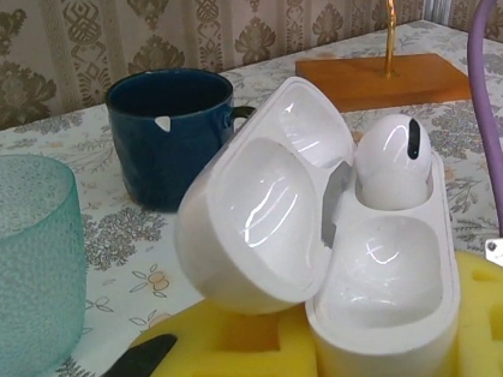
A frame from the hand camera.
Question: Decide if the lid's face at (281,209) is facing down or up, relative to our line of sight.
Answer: up

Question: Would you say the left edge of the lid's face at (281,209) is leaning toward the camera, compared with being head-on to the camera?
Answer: yes

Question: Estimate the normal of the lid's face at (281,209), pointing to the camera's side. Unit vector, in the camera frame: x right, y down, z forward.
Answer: (0.65, -0.50, -0.58)

